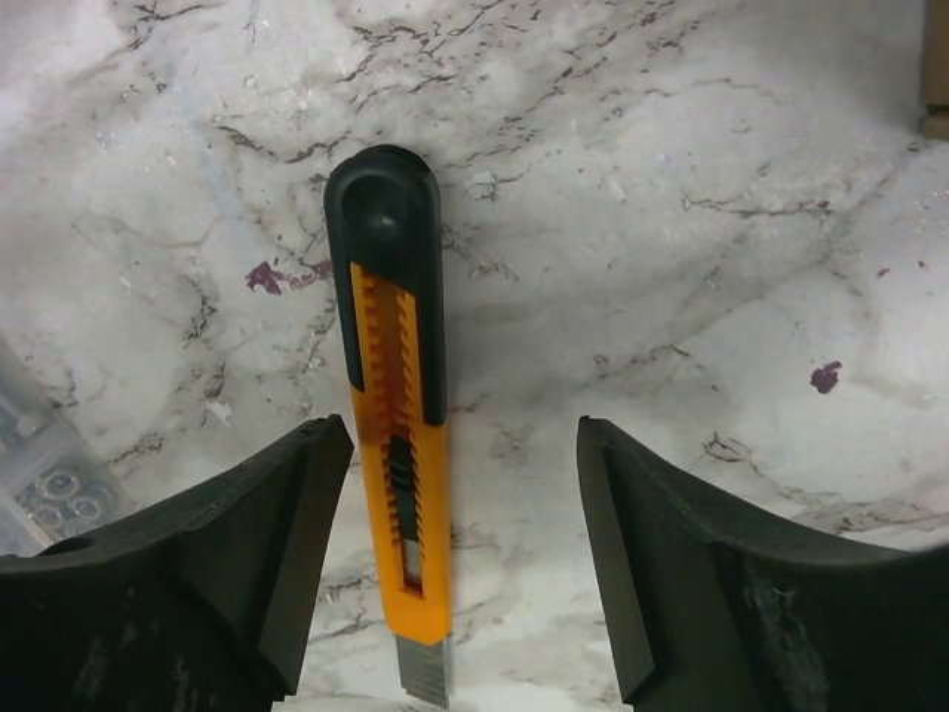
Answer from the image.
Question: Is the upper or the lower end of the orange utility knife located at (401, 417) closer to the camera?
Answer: The upper end

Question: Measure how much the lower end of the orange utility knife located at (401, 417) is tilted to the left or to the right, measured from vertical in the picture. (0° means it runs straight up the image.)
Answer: To the right by 5 degrees

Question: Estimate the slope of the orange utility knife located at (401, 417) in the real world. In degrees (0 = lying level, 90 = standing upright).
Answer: 5 degrees

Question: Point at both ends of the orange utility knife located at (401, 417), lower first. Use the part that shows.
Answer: (426, 709) and (379, 146)

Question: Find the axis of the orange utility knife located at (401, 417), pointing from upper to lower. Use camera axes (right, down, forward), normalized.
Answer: x=0.00, y=0.86, z=0.51

